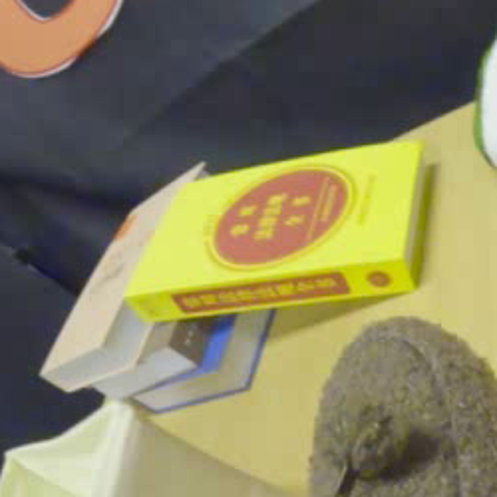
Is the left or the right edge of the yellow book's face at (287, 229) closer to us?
The right edge
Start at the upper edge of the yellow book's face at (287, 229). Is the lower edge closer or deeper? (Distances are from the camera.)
Closer
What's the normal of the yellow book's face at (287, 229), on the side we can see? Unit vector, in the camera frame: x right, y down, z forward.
(-0.42, -0.68, -0.60)
